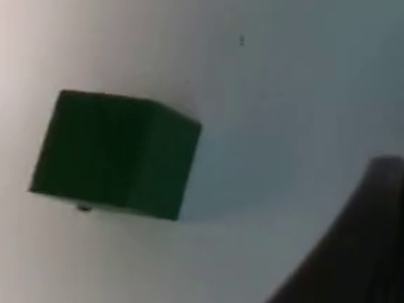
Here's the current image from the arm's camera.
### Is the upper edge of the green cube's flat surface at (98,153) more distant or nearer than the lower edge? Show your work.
Normal (right, down, forward): x=-0.40, y=-0.22, z=-0.89
Result: More distant.

